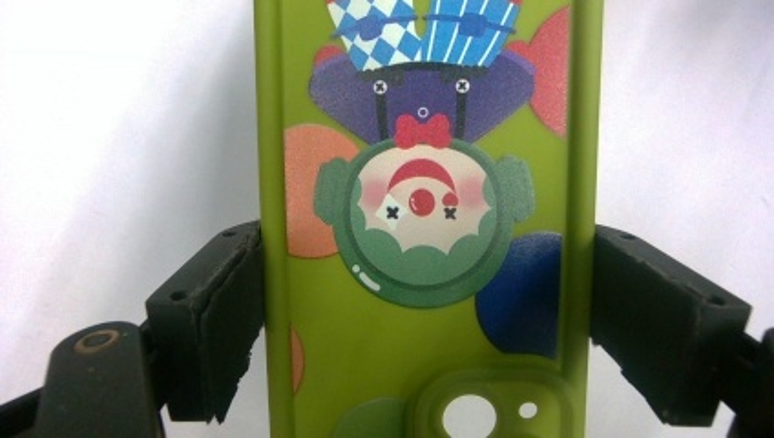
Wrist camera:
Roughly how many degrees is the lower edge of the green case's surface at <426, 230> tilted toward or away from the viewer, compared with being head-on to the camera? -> away by 6 deg
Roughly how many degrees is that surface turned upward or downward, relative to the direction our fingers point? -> up by 13 deg
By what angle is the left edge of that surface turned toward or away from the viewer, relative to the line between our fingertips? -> away by 1 deg
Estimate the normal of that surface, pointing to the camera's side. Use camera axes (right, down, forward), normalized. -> [-0.02, 0.08, -1.00]
